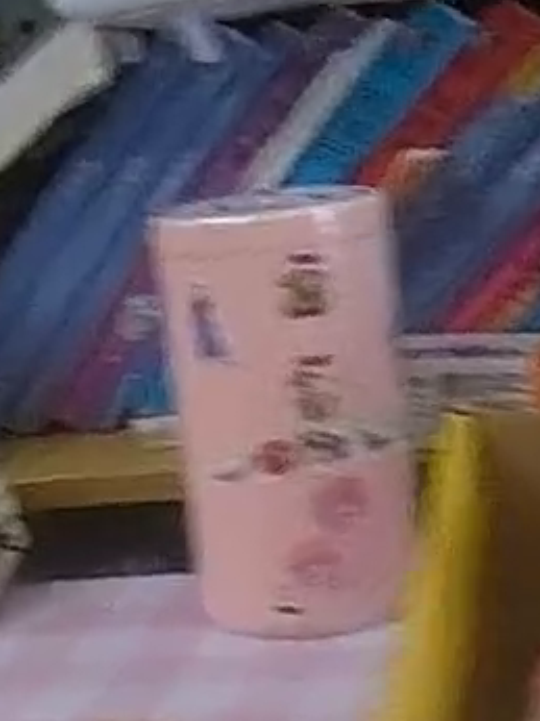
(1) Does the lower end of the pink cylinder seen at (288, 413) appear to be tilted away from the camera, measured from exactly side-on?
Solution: Yes.
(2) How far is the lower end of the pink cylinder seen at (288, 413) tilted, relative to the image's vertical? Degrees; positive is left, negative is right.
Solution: -6
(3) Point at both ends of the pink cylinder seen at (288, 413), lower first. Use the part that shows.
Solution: (314, 636) and (264, 192)
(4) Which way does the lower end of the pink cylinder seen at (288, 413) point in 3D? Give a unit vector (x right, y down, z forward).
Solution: x=0.11, y=0.97, z=0.20
